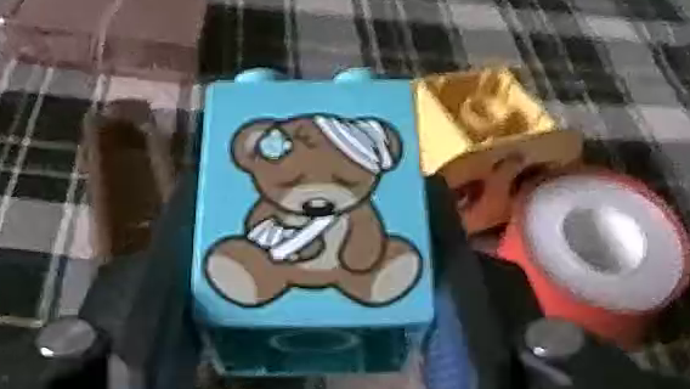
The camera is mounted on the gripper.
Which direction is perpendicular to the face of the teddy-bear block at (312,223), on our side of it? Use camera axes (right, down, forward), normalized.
(0.02, -0.42, -0.91)

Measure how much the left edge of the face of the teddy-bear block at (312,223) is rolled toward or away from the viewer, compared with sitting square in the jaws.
2 deg away from the viewer

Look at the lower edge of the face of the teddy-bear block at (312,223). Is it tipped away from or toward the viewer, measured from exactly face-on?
Toward the viewer

